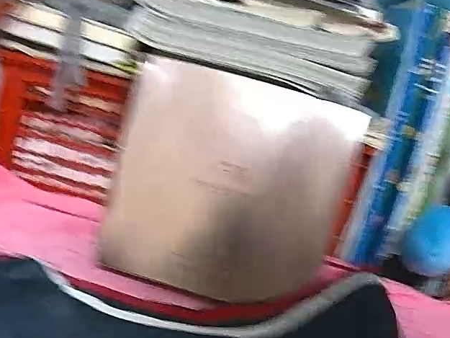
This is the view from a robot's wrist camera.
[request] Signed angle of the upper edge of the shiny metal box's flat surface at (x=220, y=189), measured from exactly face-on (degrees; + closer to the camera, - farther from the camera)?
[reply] -1
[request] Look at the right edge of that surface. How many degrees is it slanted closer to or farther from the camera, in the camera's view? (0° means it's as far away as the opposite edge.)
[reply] closer by 1°
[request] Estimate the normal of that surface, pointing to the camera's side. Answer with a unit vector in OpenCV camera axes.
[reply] x=0.00, y=-0.05, z=-1.00
